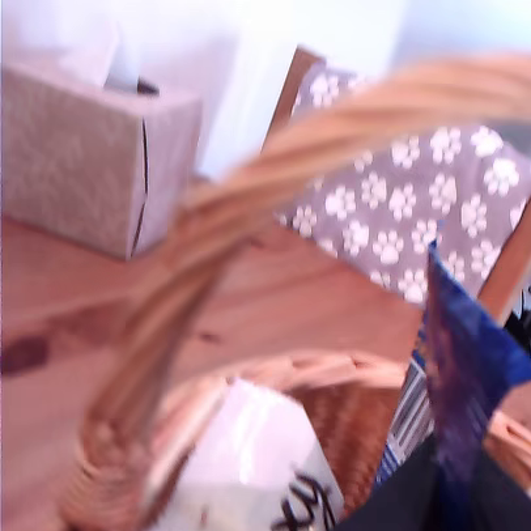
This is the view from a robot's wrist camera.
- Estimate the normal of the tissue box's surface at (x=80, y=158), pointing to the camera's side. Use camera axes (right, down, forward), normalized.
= [-0.37, 0.39, -0.85]
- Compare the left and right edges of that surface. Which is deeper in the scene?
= left
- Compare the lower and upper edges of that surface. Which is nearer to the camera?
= upper
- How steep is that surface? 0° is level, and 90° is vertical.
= 89 degrees
